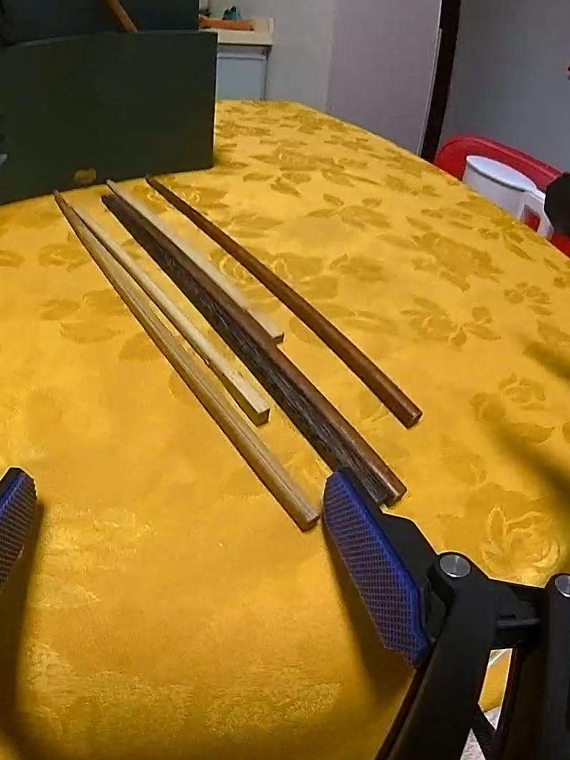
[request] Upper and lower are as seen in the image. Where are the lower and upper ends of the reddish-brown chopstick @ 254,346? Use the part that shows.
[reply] 392,504 and 107,194
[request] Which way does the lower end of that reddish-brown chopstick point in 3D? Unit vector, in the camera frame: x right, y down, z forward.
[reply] [0.58, 0.63, -0.51]
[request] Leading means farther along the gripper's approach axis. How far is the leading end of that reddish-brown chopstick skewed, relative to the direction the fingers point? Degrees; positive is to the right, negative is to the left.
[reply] -28
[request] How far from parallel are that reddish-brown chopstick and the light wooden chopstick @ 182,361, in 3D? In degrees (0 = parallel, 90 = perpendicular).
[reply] 2 degrees
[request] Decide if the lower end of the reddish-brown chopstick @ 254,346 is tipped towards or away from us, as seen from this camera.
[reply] Towards
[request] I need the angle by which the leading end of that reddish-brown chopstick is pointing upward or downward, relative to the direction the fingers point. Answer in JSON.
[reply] {"direction": "up", "degrees": 27}
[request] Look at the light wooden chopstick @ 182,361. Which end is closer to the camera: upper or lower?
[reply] Lower
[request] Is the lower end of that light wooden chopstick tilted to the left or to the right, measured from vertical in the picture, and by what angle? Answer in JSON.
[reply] {"direction": "right", "degrees": 38}
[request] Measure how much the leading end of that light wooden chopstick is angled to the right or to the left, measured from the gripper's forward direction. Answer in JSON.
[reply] {"direction": "left", "degrees": 30}
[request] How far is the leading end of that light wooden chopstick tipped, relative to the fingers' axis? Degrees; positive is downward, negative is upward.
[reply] -27
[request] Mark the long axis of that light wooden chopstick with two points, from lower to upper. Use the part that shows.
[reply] 311,527 and 53,195
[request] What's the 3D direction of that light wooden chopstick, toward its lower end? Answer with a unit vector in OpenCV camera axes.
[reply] [0.60, 0.63, -0.50]
